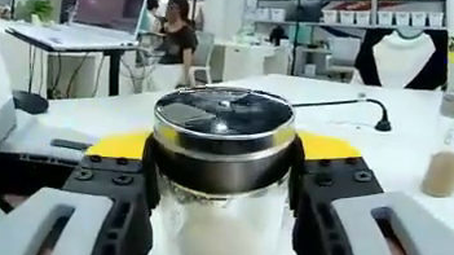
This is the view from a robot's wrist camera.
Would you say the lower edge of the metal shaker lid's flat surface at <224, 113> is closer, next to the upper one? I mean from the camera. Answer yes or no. yes
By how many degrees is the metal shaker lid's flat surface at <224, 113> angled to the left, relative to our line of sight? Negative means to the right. -4
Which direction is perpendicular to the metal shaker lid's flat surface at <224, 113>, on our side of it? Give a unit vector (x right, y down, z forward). [0.04, -0.87, -0.49]
